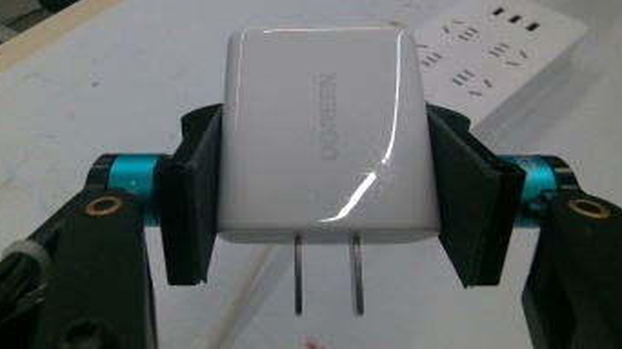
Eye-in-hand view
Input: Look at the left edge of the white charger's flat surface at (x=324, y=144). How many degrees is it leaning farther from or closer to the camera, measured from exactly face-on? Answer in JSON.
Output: {"direction": "closer", "degrees": 5}
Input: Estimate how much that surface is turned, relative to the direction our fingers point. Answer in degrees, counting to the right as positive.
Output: -1
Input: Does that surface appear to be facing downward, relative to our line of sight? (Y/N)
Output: N
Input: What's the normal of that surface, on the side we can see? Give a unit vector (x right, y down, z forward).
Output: x=0.05, y=-0.28, z=-0.96
